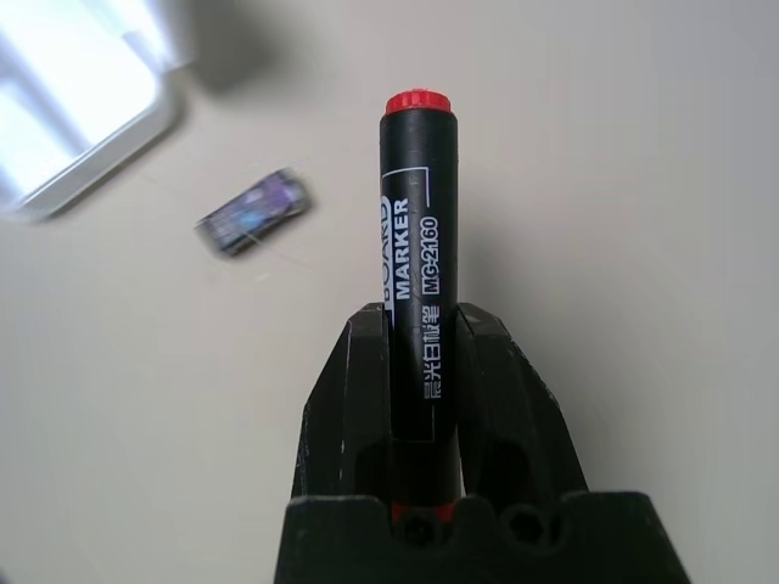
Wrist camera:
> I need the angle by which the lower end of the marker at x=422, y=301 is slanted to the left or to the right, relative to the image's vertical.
1° to the right
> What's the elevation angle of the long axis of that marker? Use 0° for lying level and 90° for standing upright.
5°
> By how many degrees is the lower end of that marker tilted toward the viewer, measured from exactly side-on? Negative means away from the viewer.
-3
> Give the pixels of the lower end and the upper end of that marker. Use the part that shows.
x=427, y=517 and x=416, y=90
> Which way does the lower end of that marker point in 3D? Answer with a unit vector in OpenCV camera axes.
x=0.03, y=1.00, z=0.02
